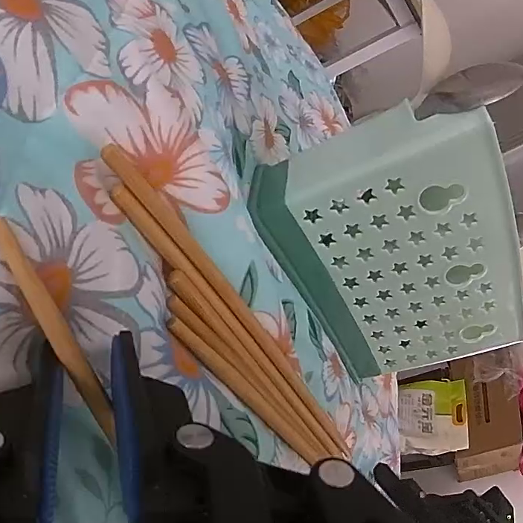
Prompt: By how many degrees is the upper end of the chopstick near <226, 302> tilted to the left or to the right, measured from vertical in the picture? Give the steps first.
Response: Ends: upper <99, 152>; lower <345, 455>
Result: 39 degrees left

